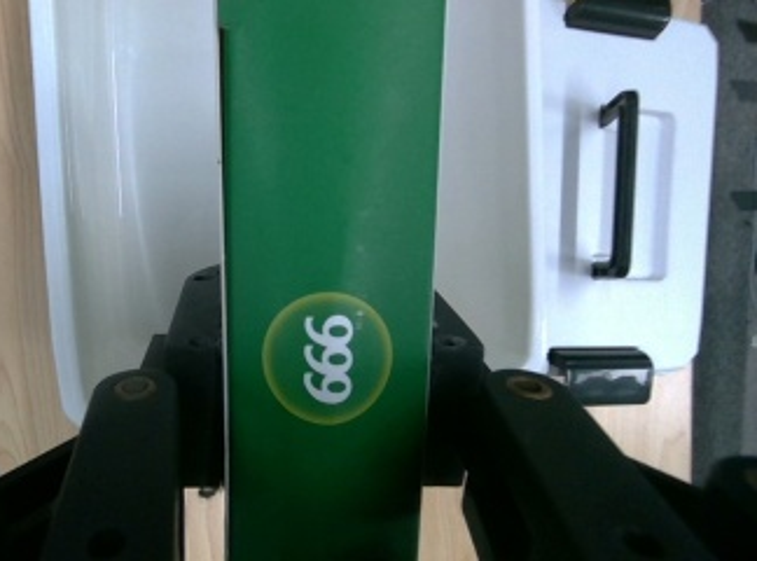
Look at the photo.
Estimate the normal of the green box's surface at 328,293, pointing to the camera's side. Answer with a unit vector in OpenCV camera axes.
x=0.21, y=0.17, z=-0.96
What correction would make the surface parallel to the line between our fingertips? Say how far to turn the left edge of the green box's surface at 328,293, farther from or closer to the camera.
Turn it closer to the camera by 1 degree
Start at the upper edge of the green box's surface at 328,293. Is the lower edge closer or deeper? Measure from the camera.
Deeper
